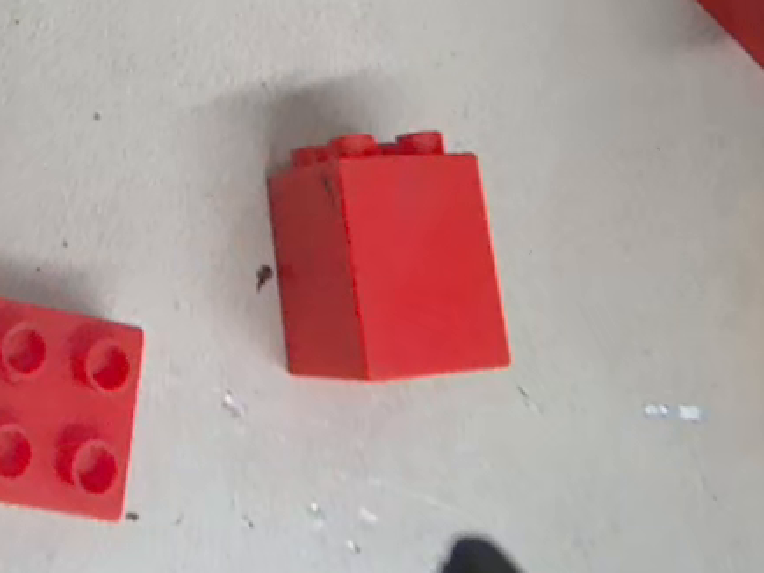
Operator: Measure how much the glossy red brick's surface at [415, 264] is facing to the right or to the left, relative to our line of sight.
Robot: 32° to the right
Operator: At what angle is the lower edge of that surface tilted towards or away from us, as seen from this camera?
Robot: 4° towards us
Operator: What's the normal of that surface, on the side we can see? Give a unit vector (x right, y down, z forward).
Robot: x=0.50, y=-0.04, z=-0.86
